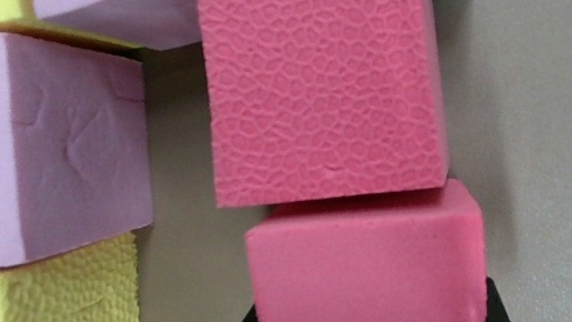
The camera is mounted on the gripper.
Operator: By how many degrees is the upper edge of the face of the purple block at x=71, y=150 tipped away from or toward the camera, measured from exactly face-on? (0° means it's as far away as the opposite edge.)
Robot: away by 5 deg
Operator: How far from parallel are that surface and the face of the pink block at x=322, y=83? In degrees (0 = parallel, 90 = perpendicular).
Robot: 90 deg
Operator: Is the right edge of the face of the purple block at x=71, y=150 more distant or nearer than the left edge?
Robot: more distant
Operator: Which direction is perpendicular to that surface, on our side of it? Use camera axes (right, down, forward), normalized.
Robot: (0.94, -0.06, -0.32)
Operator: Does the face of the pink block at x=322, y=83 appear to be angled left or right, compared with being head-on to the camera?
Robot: left
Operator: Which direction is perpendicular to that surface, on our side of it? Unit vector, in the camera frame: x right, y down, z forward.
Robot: (-0.31, 0.05, -0.95)
